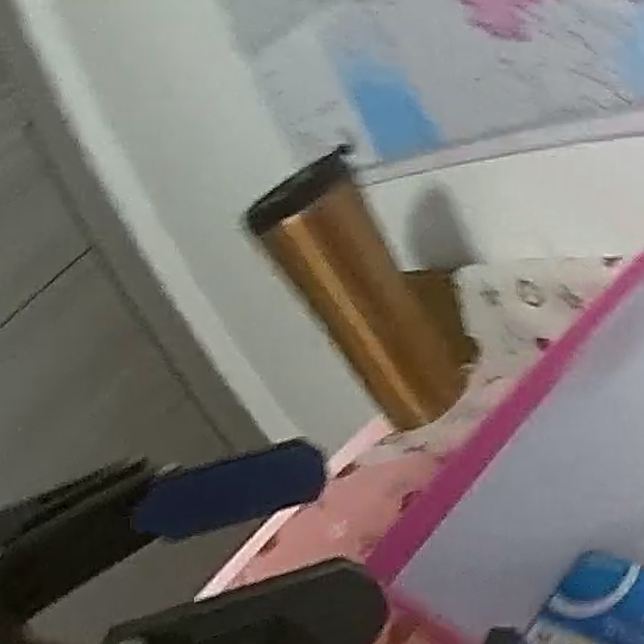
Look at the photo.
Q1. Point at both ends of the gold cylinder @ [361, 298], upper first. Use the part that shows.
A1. [287, 180] and [440, 415]

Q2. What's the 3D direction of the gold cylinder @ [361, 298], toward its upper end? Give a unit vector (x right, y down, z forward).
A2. (-0.56, -0.76, -0.33)

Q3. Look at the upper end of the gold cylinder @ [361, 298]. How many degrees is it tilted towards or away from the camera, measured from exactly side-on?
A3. 20 degrees towards the camera.

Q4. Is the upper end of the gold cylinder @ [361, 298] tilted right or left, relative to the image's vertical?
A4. Left.

